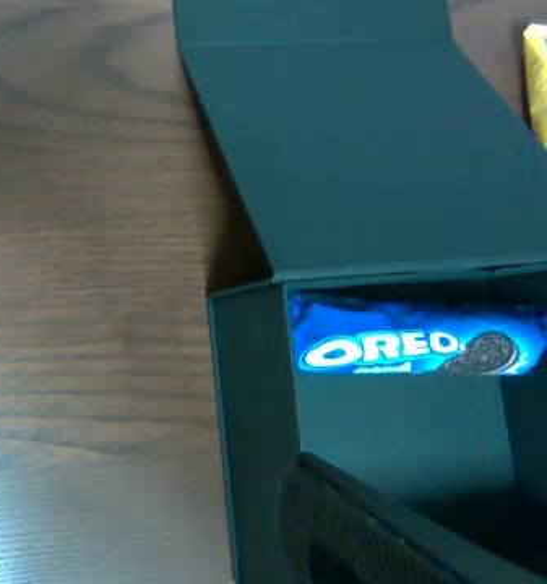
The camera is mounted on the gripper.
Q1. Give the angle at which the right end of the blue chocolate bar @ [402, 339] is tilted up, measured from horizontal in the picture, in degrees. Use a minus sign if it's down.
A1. -3

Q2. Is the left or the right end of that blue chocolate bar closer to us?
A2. left

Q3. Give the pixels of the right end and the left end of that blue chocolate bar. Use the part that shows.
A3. [546, 347] and [290, 333]

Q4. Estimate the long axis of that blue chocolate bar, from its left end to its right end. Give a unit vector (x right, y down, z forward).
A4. x=0.88, y=0.06, z=0.47

